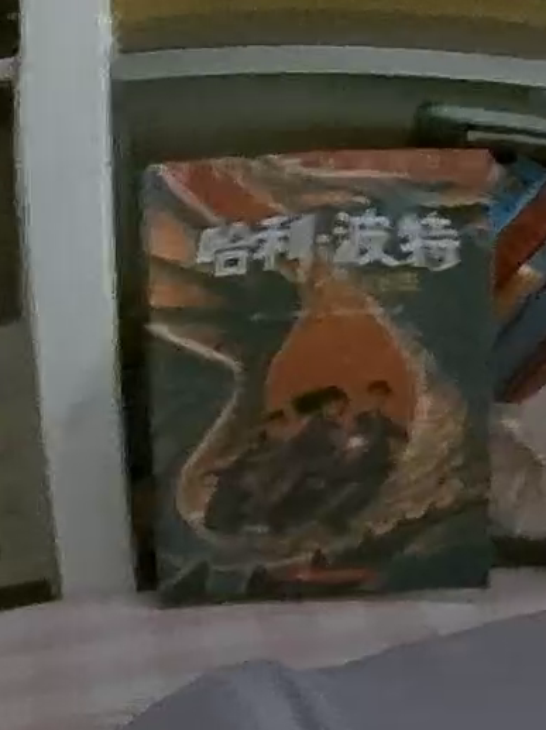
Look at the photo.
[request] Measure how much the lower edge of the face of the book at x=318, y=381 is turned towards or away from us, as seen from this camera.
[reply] towards by 5 degrees
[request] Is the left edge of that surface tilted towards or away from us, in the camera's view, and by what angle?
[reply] away by 3 degrees
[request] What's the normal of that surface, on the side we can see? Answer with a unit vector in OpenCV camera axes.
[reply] [-0.09, -0.10, -0.99]
